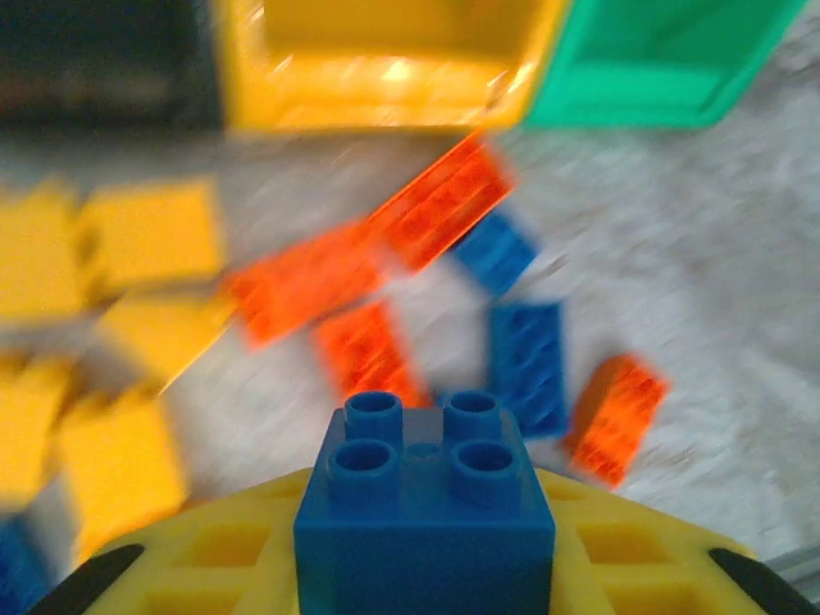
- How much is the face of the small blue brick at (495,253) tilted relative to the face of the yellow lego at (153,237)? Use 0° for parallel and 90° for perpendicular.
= 3°.
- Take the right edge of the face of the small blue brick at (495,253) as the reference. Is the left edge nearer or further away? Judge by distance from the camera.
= Nearer.
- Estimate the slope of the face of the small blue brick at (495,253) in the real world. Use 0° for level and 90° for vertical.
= 3°.
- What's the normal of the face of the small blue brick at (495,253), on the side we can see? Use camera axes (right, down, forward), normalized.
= (0.28, 0.03, -0.96)
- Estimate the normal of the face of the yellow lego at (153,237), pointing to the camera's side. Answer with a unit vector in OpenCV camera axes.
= (0.32, 0.00, -0.95)
